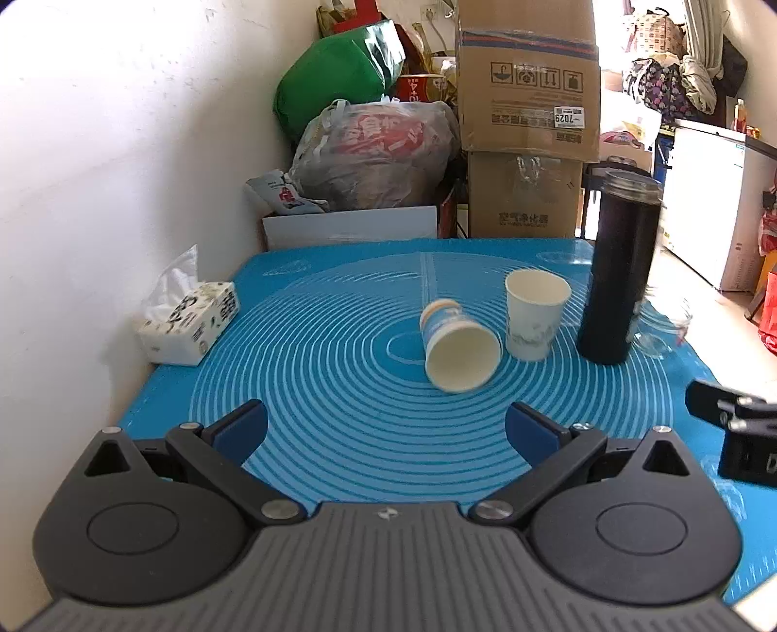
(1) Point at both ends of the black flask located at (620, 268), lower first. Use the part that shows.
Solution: (598, 365) and (632, 170)
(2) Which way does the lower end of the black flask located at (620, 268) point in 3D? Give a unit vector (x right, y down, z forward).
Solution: [0.07, 0.88, 0.48]
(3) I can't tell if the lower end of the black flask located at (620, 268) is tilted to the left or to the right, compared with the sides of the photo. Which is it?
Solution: Left.
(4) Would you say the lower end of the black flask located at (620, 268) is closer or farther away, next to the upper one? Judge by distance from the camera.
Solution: Farther away.
